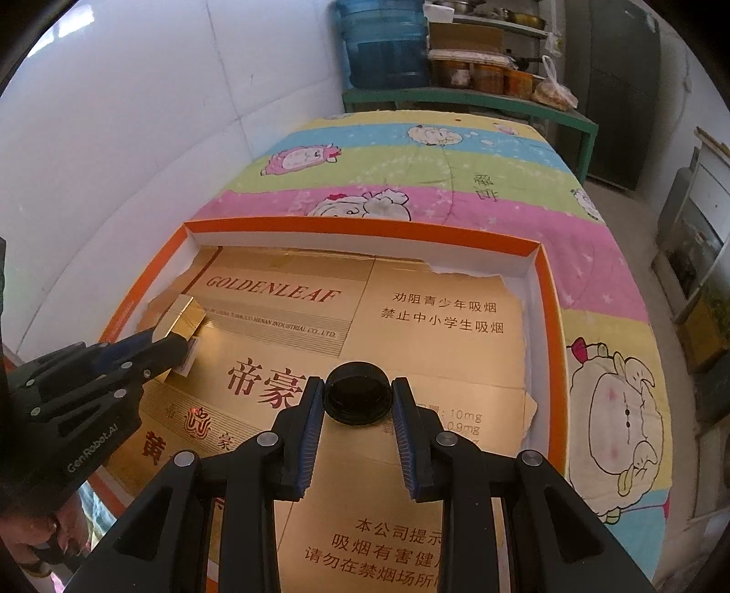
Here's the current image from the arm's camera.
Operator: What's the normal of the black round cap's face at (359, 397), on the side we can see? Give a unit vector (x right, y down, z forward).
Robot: x=-0.01, y=0.49, z=-0.87
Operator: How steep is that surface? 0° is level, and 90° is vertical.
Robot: 69 deg
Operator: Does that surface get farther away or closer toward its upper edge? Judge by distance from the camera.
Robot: Closer
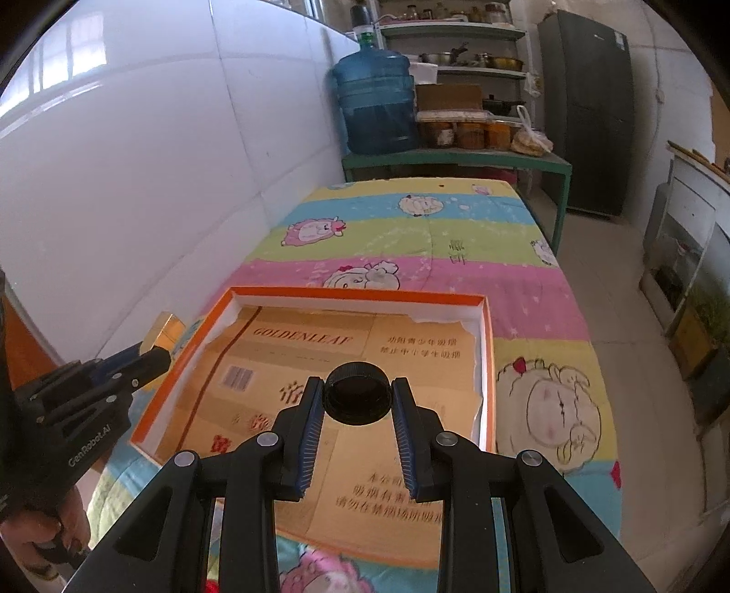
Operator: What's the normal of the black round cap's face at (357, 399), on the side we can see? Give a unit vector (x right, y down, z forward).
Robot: x=0.01, y=0.36, z=-0.93
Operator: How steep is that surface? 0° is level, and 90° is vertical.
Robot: 72 deg
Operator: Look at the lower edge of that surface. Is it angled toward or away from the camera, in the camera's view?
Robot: Away
